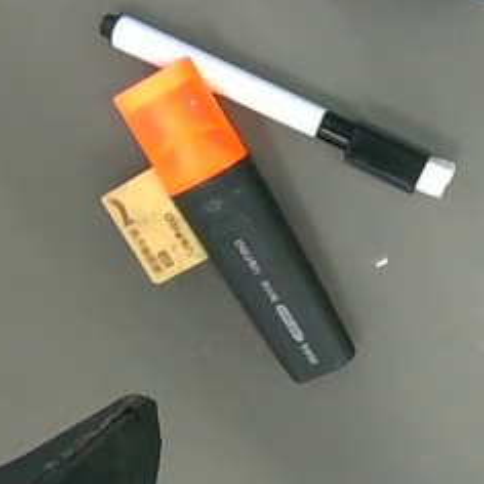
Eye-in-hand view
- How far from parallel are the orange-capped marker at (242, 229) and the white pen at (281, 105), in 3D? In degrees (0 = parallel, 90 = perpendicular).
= 38 deg.
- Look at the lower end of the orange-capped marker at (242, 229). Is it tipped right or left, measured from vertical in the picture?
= Right.
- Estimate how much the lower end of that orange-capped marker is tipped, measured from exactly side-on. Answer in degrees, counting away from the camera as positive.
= 11
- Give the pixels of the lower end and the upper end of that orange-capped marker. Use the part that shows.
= (332, 372) and (148, 78)
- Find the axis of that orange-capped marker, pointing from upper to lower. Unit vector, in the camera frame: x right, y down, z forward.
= [0.52, 0.83, 0.20]
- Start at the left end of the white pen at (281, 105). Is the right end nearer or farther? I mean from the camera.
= Nearer.
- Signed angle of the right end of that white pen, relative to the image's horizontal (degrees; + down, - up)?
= 26
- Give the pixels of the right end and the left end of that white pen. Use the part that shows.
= (447, 187) and (103, 17)
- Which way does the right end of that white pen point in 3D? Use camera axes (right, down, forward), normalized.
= [0.88, 0.44, -0.16]
